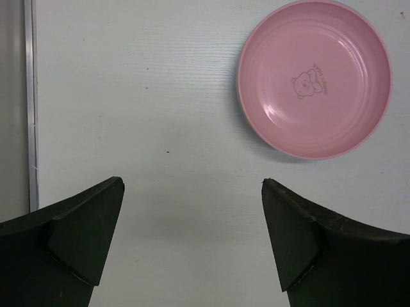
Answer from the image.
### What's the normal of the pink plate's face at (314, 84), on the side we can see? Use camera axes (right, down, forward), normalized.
(-0.02, 0.11, -0.99)

